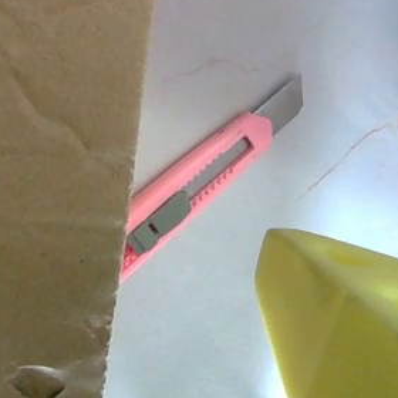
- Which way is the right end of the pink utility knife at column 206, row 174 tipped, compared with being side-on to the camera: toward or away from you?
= away from me
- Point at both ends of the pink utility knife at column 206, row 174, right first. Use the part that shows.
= column 307, row 83 and column 108, row 261
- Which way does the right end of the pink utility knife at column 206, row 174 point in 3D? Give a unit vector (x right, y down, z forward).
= (0.70, -0.65, 0.29)
